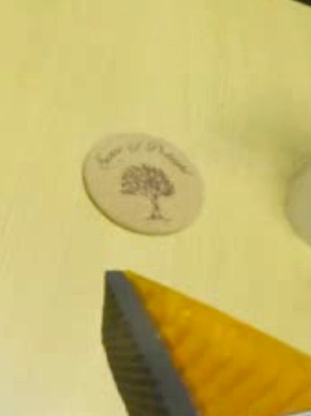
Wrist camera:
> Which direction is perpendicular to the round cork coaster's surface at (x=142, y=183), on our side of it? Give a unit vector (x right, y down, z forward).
(0.42, -0.46, -0.78)
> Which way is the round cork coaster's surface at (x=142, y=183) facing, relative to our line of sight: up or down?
up
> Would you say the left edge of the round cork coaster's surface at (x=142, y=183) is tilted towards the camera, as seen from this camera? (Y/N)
Y
